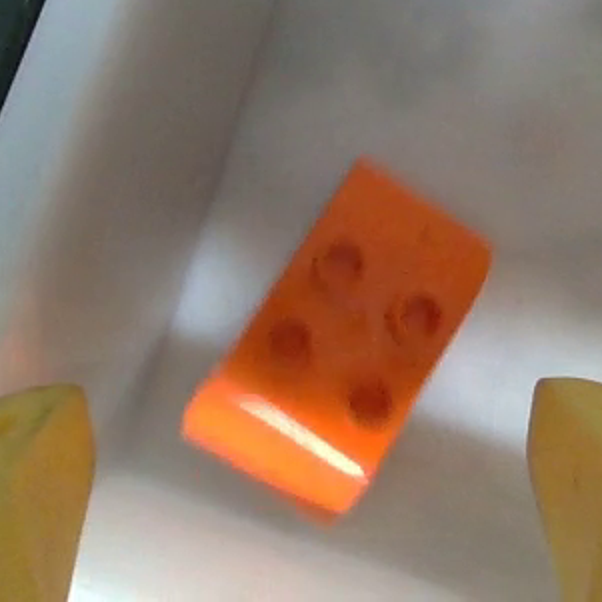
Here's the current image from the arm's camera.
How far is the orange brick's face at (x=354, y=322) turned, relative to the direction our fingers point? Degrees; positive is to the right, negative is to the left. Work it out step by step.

Normal (right, down, forward): (0.13, -0.04, -0.99)
Fingers: (-0.01, -0.61, 0.79)
Result: 10

